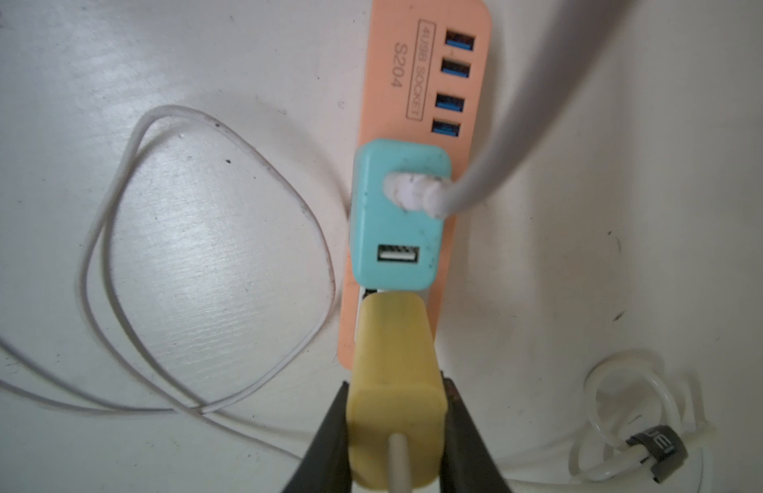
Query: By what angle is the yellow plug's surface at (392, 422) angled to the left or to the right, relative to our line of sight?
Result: right by 5 degrees
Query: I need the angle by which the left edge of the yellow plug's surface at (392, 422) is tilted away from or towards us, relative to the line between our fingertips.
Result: towards by 4 degrees
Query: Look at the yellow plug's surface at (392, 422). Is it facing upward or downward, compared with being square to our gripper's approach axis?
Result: up
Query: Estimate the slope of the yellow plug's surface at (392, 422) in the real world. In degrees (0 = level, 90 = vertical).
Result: 9 degrees
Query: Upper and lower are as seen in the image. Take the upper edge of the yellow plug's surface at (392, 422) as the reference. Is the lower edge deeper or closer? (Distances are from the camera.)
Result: deeper
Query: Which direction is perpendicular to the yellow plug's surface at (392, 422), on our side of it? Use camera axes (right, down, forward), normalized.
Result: (0.02, 0.19, -0.98)
